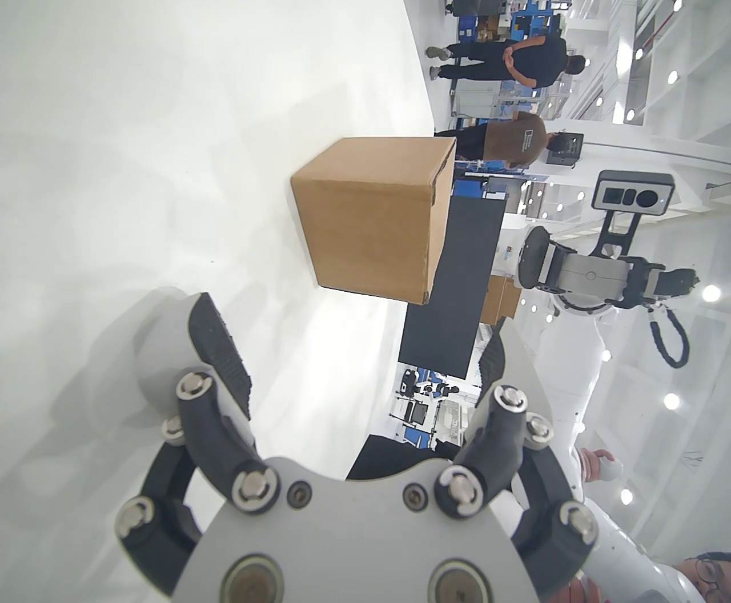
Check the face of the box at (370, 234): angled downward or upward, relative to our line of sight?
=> Down.
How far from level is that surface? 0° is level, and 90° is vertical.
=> 89 degrees.
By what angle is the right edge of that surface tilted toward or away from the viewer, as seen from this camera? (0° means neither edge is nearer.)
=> 21 degrees toward.
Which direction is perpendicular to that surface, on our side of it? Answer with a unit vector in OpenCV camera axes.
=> [-0.33, 0.65, -0.68]
